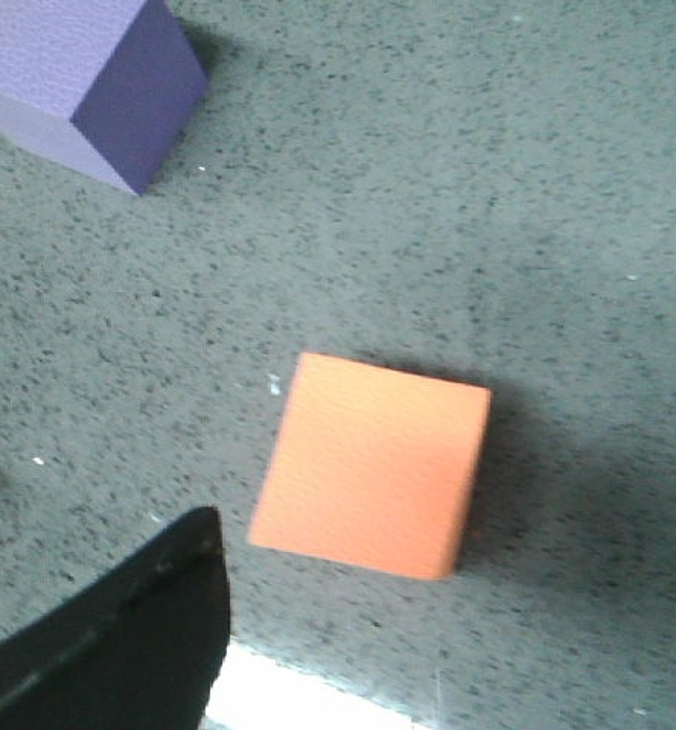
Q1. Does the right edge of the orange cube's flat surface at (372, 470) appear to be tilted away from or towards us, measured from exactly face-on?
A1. Towards

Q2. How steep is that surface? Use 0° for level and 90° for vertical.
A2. 3 deg

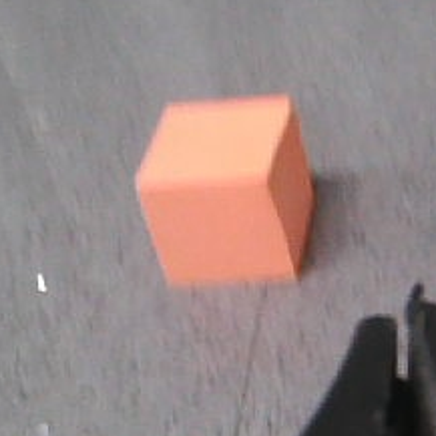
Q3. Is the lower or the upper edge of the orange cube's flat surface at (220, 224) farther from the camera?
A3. Lower

